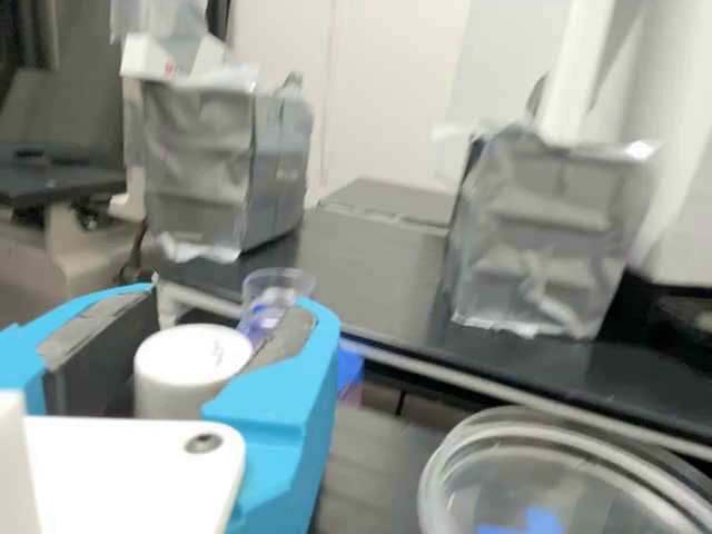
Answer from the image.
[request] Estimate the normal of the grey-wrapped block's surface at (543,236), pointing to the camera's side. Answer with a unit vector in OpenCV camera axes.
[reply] [-0.09, 0.32, -0.94]
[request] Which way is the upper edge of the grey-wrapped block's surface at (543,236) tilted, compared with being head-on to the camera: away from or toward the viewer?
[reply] Toward.
